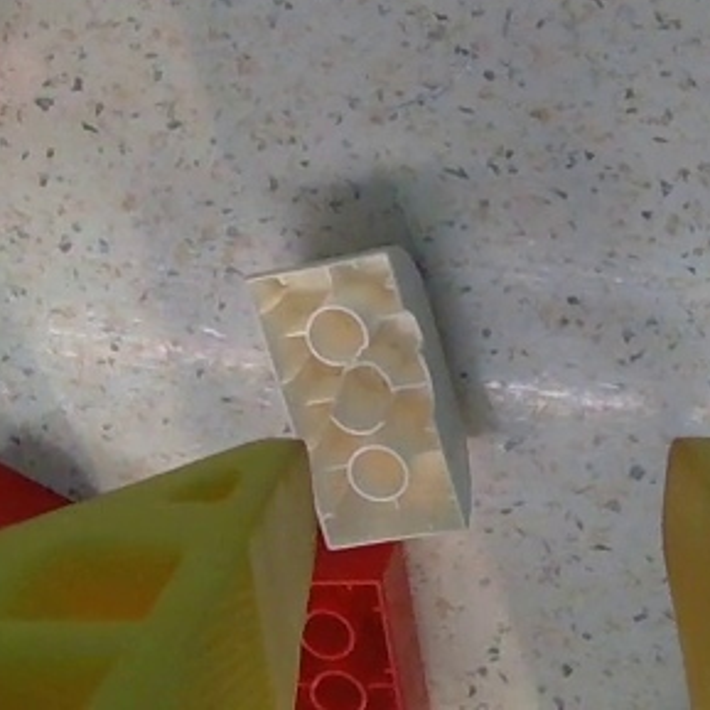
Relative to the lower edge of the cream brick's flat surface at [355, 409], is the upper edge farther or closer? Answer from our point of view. closer
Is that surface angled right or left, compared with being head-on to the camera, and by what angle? left by 13 deg
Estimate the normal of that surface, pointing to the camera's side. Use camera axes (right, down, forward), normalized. (-0.20, 0.42, -0.88)
